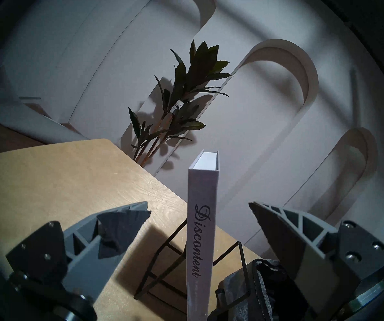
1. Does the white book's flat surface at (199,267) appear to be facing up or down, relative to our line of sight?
down
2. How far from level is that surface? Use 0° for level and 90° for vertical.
88 degrees
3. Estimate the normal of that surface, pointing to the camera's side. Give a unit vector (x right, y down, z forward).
(-0.13, 0.17, -0.98)
